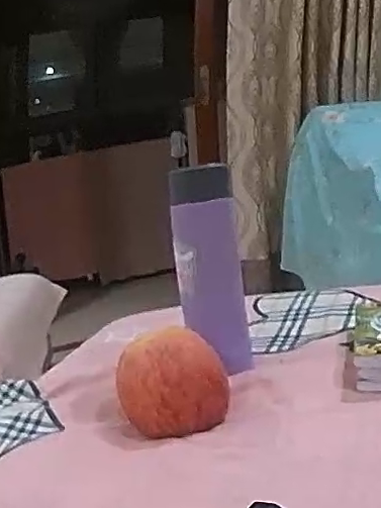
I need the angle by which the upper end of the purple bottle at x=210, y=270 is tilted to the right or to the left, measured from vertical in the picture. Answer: 11° left
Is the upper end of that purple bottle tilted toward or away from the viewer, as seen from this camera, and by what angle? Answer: 8° toward
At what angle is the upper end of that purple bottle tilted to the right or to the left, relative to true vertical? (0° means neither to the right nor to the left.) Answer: 3° left
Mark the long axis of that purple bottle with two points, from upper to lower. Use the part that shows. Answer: x=193, y=164 and x=233, y=374
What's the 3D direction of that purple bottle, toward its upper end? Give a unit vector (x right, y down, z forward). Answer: x=-0.20, y=-0.97, z=-0.10
